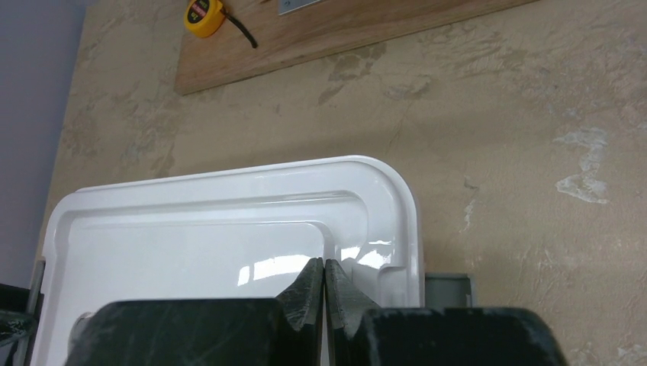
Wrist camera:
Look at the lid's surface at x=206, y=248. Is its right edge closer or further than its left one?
closer
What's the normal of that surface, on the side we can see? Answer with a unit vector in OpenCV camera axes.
(-0.41, -0.20, -0.89)
